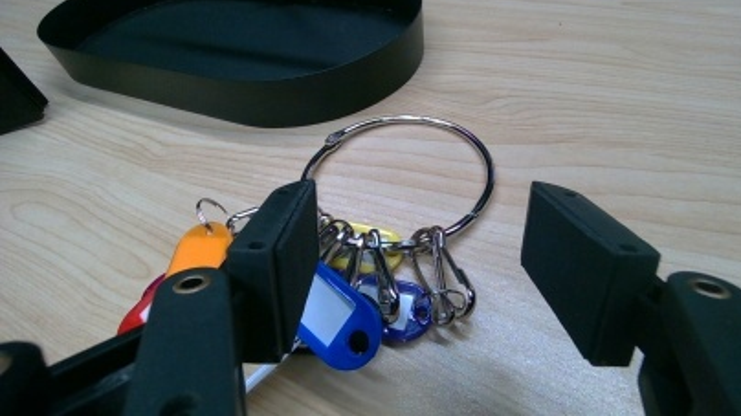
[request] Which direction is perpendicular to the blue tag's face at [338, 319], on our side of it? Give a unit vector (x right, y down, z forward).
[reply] x=-0.24, y=-0.28, z=-0.93
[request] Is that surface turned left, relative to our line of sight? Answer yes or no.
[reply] Yes
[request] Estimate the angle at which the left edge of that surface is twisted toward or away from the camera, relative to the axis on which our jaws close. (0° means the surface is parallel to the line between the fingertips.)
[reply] 12° away
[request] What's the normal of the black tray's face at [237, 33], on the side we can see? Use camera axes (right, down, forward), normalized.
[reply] x=-0.14, y=-0.63, z=-0.76
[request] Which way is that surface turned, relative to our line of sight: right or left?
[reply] Left
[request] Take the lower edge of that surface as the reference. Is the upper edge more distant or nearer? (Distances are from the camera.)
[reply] More distant
